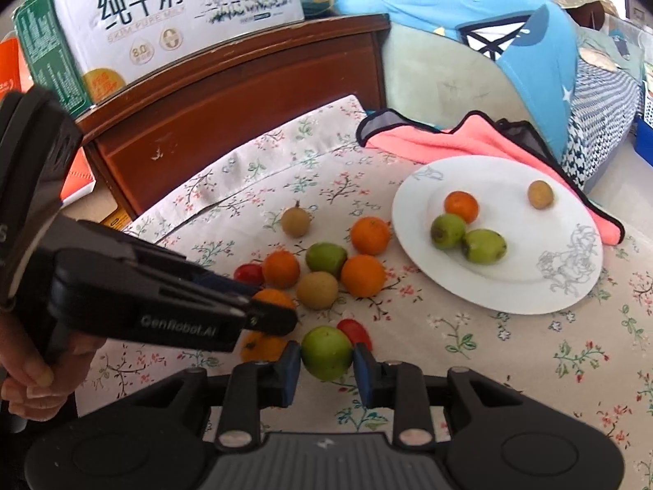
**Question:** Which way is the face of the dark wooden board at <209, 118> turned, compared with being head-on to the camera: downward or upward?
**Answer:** down

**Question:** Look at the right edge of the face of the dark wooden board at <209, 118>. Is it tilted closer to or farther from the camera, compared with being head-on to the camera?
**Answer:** farther

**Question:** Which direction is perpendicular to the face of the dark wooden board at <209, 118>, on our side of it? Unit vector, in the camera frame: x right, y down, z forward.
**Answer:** [0.57, 0.50, -0.66]

